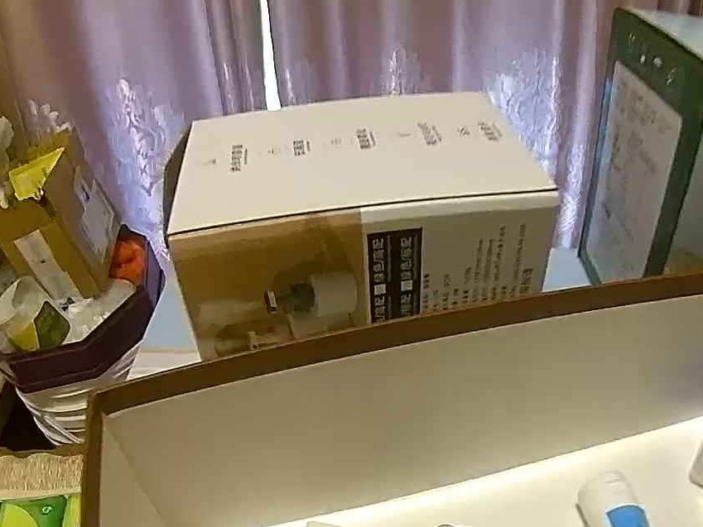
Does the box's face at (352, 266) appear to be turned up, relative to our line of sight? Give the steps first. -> Normal (right, down, forward): (0.12, 0.55, -0.82)
Result: No
